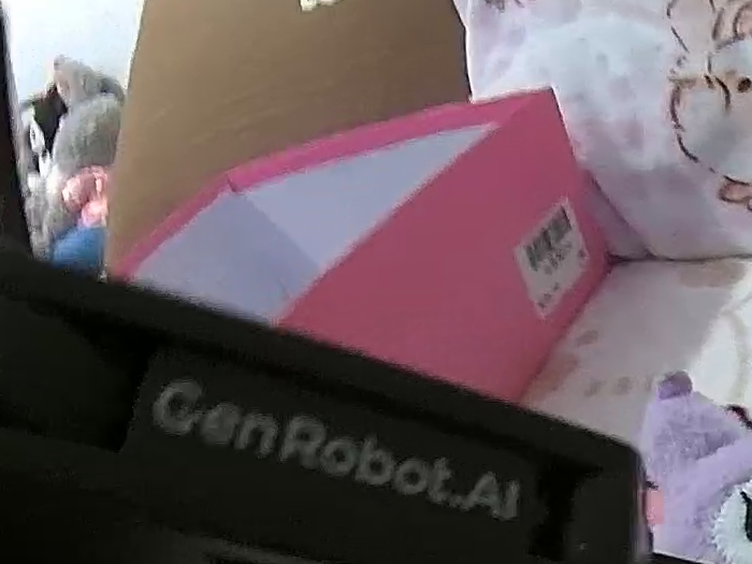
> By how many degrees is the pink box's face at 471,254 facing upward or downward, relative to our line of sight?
5° up
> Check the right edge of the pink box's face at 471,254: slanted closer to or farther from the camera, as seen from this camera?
Farther
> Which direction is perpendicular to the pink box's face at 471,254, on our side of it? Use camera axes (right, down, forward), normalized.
x=0.67, y=-0.05, z=-0.74
